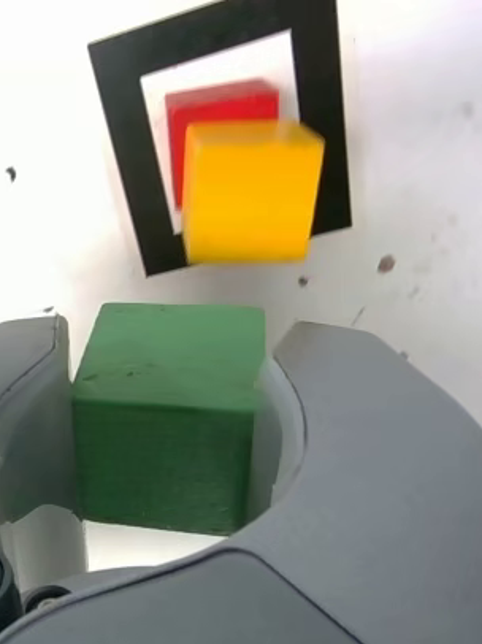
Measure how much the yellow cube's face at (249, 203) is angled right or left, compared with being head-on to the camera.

Right by 9°.

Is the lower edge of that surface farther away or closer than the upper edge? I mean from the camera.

Farther away.

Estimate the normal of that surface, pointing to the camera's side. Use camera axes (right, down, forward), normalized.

[0.13, 0.43, -0.89]

